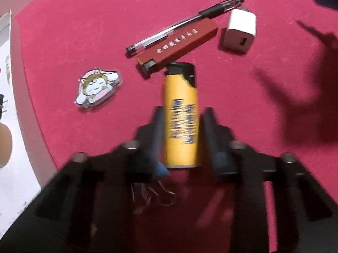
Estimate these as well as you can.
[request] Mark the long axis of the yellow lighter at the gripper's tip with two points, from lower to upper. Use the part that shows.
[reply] (181, 168) and (179, 62)
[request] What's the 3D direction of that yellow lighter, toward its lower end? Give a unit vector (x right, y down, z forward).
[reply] (-0.01, 0.98, -0.22)
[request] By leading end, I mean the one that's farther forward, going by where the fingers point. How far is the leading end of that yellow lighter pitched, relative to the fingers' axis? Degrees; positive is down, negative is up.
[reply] -44
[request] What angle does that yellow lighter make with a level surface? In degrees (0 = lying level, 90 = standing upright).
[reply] 1 degree
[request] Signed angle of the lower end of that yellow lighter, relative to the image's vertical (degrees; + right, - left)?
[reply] 1
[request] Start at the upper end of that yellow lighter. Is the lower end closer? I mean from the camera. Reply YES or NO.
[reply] YES
